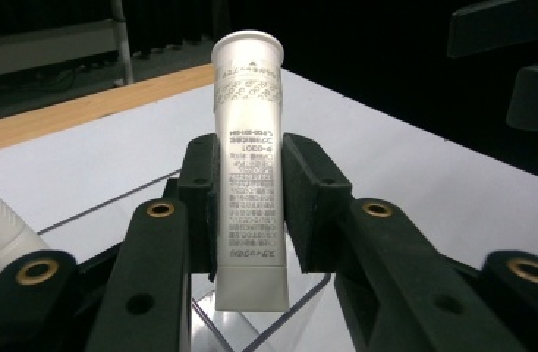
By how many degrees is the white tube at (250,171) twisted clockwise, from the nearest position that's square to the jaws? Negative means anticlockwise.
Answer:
0
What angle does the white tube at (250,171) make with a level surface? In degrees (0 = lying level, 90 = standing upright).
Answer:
43 degrees.
